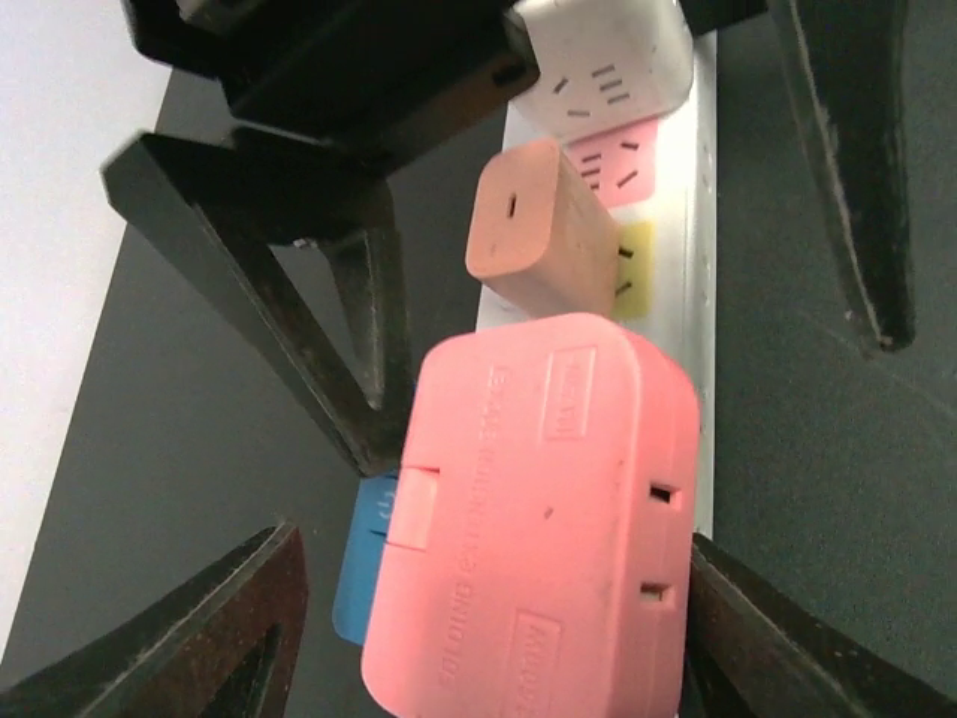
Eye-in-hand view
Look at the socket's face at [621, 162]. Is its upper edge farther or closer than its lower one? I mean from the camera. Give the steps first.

Normal (right, down, forward): x=-0.54, y=-0.31, z=-0.78
Result: Farther.

